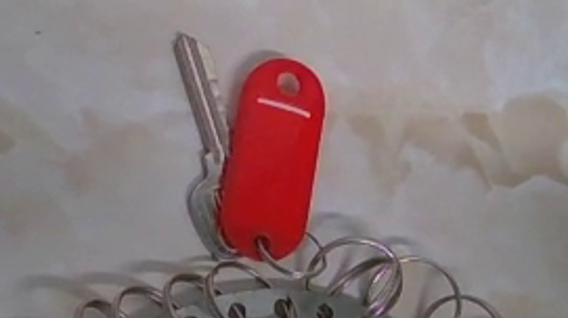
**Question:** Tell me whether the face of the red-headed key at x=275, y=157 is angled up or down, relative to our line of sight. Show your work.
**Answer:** Normal (right, down, forward): x=0.44, y=-0.20, z=-0.87
Result: up

